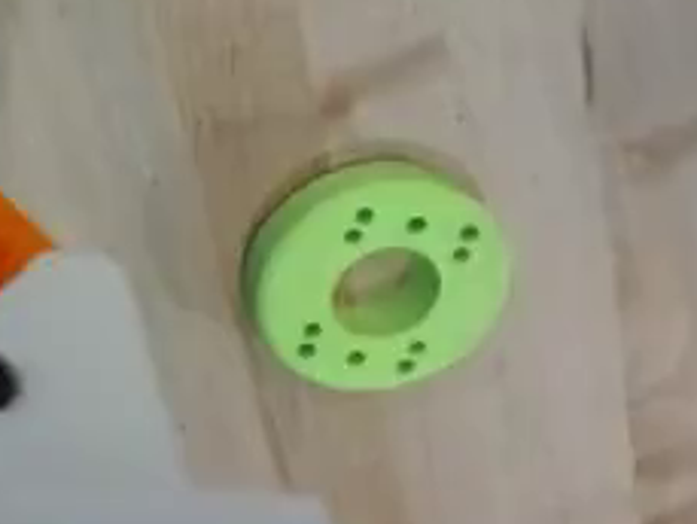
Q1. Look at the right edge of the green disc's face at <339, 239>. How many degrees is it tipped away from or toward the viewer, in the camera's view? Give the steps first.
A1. Normal (right, down, forward): [0.37, 0.51, -0.78]
Result: 25 deg away

